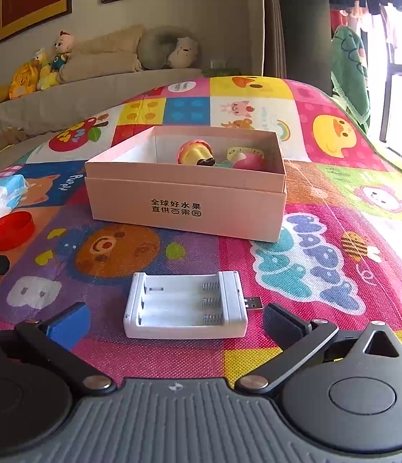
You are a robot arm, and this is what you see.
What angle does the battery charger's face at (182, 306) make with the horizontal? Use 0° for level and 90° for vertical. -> 1°.
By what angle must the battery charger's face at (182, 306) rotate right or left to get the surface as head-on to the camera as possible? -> 0°.
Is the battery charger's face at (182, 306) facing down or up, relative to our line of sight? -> Up.
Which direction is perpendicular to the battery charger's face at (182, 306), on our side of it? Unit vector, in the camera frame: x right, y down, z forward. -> [0.03, -0.83, -0.55]
